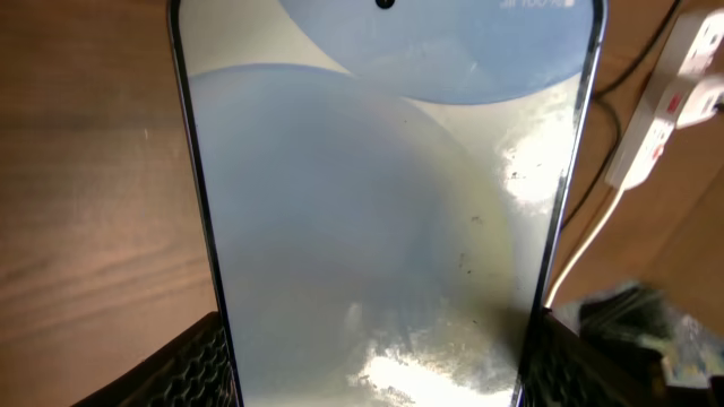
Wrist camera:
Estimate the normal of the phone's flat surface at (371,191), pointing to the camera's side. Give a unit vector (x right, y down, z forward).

[-0.02, 0.35, -0.94]

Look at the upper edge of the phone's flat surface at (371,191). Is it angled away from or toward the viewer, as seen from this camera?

Toward

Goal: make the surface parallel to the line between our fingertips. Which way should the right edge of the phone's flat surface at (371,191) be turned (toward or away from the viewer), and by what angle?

Turn it 1 deg away from the viewer

